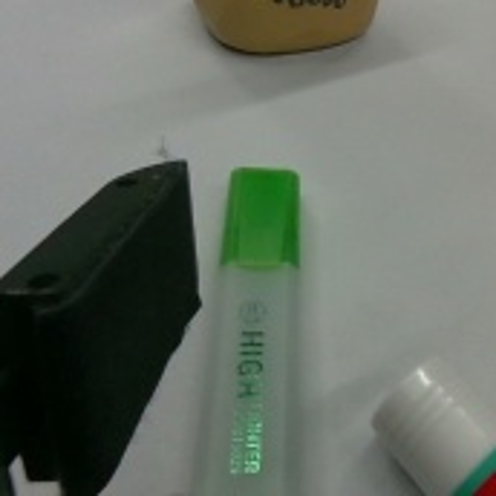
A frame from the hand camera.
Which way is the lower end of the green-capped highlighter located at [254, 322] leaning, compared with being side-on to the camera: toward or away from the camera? Toward
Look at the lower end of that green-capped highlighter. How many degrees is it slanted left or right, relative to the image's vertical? 5 degrees left
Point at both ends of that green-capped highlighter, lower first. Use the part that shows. [240, 495] and [266, 169]
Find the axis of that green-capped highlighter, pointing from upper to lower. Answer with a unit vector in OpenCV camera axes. x=-0.07, y=0.82, z=-0.57
